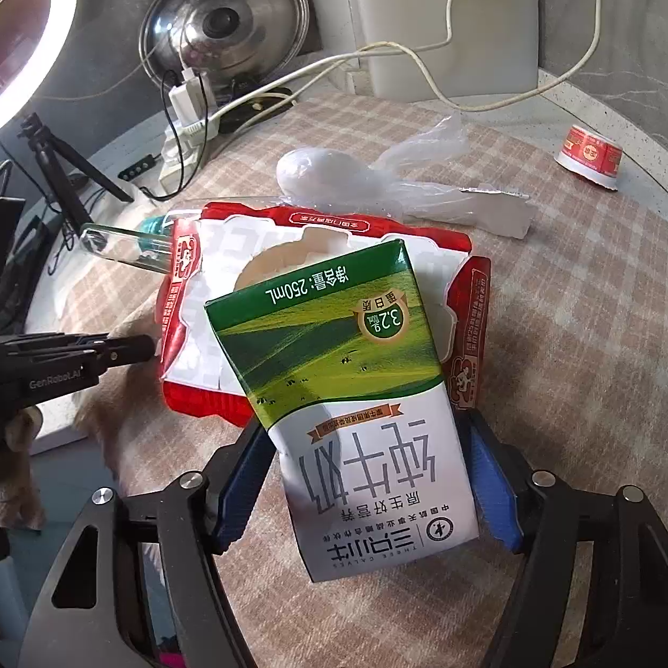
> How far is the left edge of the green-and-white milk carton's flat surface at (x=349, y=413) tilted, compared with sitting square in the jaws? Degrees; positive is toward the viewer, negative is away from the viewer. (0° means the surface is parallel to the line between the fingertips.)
5
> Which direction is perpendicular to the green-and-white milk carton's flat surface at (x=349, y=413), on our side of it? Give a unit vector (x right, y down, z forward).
(-0.01, -0.03, -1.00)
